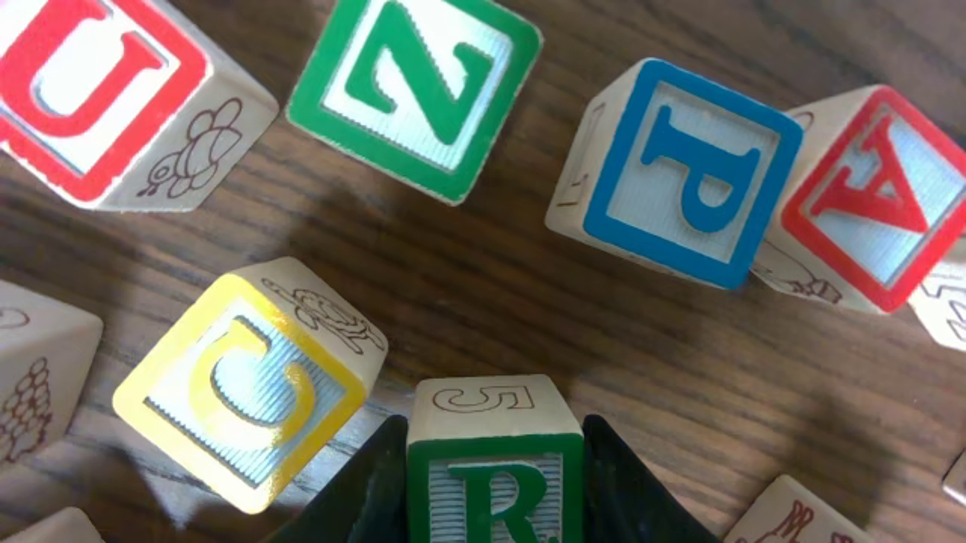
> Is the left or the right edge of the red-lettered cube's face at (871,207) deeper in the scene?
right
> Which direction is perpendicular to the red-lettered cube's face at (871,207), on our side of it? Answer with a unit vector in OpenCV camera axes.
x=0.07, y=0.11, z=-0.99
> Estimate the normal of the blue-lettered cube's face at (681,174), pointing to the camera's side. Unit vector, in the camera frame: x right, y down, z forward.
x=0.07, y=0.10, z=-0.99
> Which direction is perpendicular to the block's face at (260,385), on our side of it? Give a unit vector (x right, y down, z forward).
x=0.07, y=0.11, z=-0.99
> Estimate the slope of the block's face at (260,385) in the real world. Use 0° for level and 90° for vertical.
0 degrees
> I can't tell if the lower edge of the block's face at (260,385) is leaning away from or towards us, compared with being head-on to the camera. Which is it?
away
